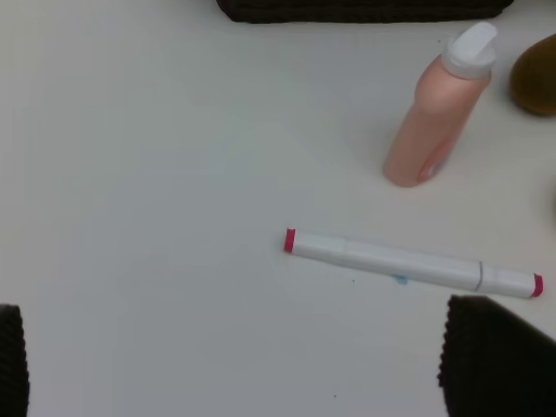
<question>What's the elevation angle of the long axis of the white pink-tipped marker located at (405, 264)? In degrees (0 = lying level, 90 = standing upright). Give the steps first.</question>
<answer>Ends: right (542, 291); left (283, 241)
Axis, left to right (right, down, forward): [0.98, 0.18, -0.01]
Up: [0.10, -0.56, -0.82]
Result: 1°</answer>
